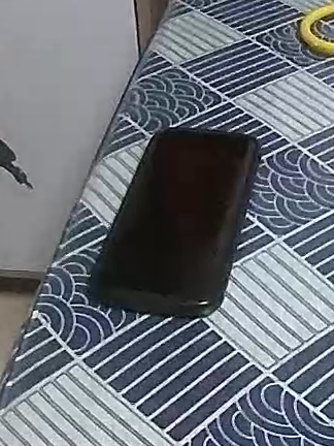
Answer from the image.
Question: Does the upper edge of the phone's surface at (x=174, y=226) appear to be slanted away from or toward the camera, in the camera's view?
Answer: away from the camera

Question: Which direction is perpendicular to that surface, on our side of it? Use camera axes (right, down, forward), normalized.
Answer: x=-0.05, y=-0.72, z=-0.69

